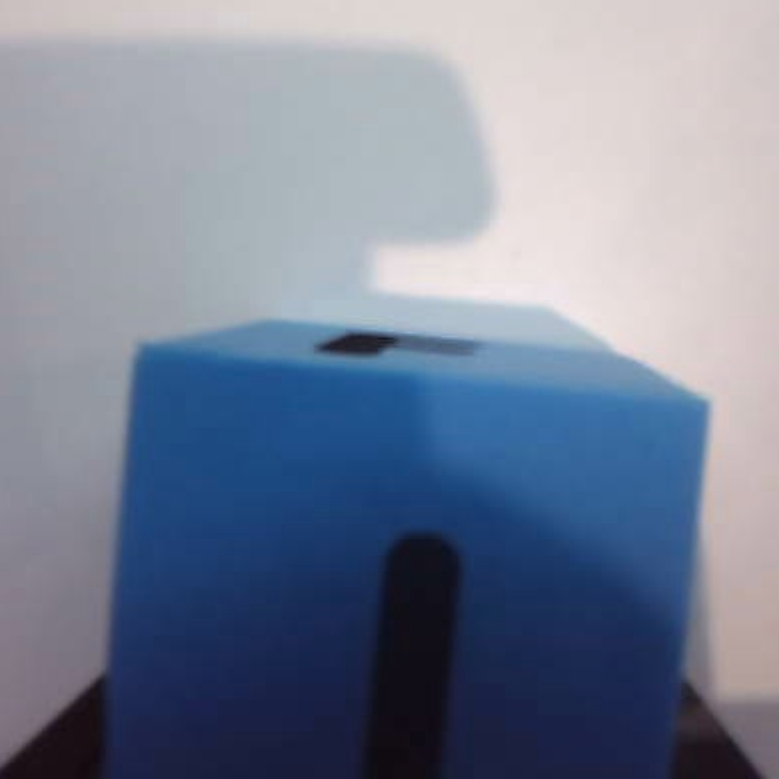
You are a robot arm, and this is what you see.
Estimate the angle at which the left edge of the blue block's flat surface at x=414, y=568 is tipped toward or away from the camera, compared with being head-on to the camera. away by 2 degrees
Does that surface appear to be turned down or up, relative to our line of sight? down
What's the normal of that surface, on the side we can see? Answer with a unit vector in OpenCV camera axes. [-0.06, 0.10, -0.99]
